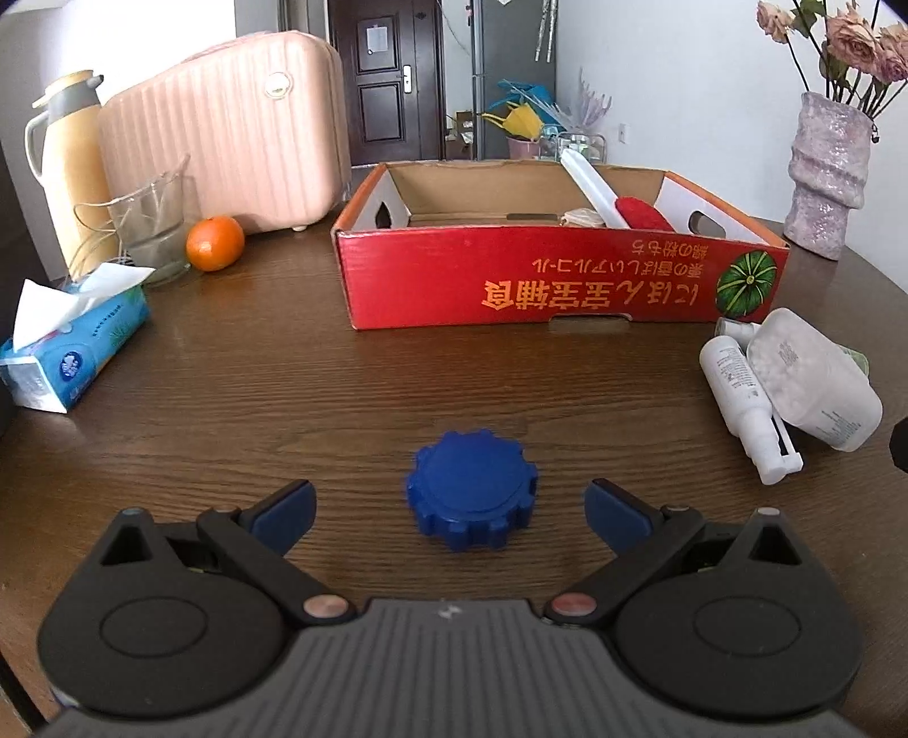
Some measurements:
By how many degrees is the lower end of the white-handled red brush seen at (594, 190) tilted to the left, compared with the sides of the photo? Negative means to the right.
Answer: -34
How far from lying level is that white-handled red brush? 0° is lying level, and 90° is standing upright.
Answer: 16 degrees
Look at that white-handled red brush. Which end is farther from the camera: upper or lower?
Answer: the upper end
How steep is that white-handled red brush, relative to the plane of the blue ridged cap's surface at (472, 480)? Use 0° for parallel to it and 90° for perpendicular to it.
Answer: 15 degrees
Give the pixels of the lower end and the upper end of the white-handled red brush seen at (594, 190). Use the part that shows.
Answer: (622, 233) and (565, 147)
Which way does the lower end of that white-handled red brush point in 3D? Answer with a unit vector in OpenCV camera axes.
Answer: (0.09, 0.81, -0.58)
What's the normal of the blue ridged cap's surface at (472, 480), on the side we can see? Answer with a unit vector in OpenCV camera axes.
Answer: (-0.03, -0.76, -0.64)
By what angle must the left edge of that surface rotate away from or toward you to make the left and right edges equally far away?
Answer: 0 degrees
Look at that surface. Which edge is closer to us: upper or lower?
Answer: the lower edge
